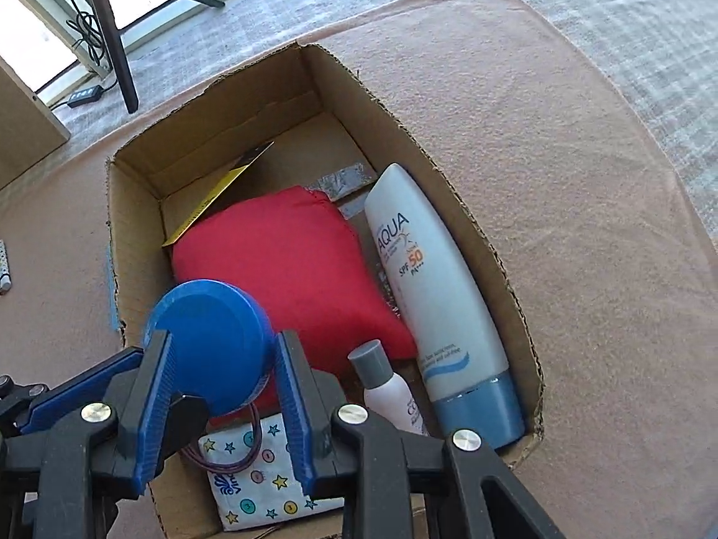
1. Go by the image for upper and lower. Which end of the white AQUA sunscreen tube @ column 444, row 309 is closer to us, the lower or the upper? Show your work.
Ends: upper column 378, row 171; lower column 490, row 453
Axis, lower to upper (right, down, forward): (-0.35, -0.86, 0.36)
Result: the lower end
